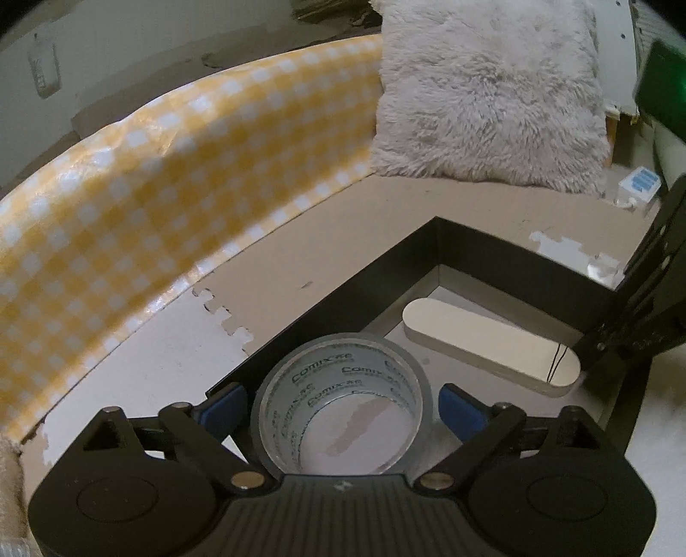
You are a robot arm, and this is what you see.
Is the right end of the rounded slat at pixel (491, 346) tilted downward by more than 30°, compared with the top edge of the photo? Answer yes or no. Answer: No.
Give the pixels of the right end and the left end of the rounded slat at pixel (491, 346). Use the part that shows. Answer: (578, 381) and (402, 312)
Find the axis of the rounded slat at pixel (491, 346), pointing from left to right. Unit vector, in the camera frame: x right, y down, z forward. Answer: [0.76, 0.26, -0.59]
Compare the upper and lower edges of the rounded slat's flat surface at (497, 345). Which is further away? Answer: Upper.
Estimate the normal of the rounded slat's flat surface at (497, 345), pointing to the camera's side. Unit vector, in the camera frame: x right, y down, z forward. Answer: [-0.23, -0.74, -0.63]
